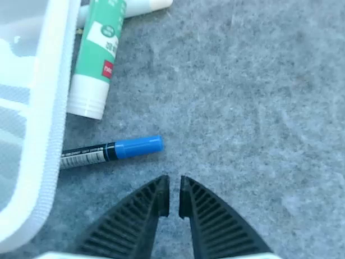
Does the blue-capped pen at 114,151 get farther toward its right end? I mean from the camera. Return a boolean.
false
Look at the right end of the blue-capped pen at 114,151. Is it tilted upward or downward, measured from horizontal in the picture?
upward
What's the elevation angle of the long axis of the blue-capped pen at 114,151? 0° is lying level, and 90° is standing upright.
2 degrees
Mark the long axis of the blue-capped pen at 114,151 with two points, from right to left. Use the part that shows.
162,142 and 59,161
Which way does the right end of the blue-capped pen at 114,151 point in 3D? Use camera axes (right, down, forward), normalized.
[0.98, -0.18, -0.10]
